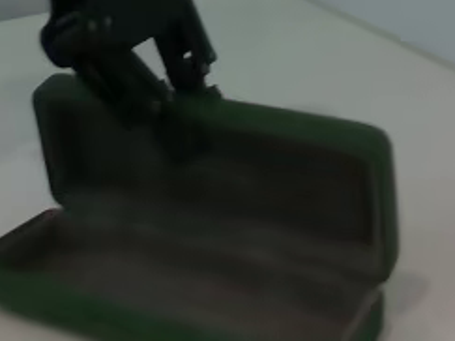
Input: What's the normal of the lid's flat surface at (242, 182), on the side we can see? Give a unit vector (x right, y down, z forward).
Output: x=-0.48, y=0.47, z=-0.74
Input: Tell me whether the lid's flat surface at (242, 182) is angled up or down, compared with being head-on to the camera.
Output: down
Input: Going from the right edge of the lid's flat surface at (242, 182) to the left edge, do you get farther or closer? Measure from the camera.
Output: farther
